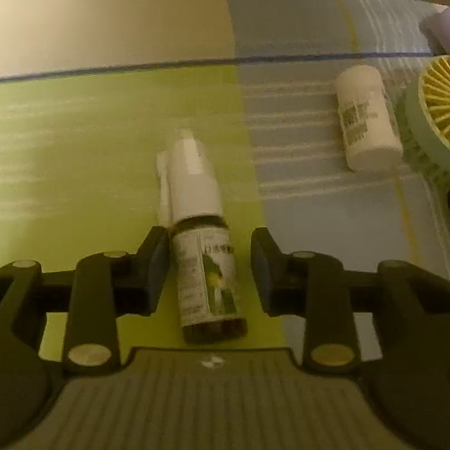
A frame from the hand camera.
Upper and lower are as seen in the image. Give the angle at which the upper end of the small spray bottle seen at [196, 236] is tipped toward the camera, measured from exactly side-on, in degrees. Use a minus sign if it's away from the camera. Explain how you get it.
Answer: Ends: upper [177, 130]; lower [216, 341]
Axis, lower to upper (right, down, forward): x=-0.20, y=-0.87, z=0.45
Result: -28
